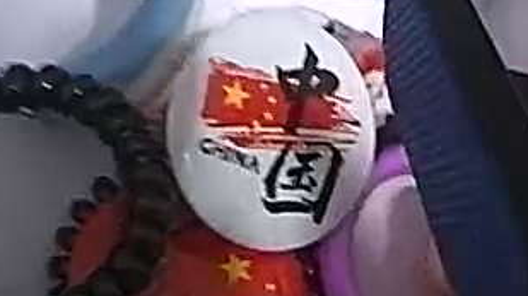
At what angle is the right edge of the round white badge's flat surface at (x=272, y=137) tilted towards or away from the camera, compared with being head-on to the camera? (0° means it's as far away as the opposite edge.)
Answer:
33° away from the camera.
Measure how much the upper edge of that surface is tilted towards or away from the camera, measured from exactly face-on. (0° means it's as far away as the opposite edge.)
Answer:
3° away from the camera.
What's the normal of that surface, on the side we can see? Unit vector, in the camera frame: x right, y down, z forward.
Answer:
(0.53, -0.04, -0.85)
